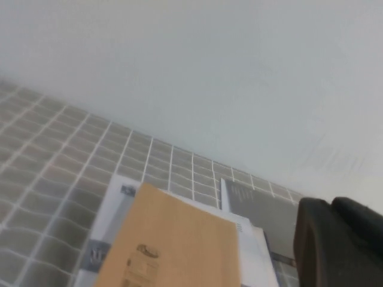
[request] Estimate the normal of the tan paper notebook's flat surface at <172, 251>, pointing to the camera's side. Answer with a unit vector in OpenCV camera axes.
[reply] x=0.41, y=-0.84, z=-0.35
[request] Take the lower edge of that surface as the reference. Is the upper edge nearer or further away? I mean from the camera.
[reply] further away
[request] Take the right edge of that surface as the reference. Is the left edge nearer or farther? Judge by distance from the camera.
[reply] nearer
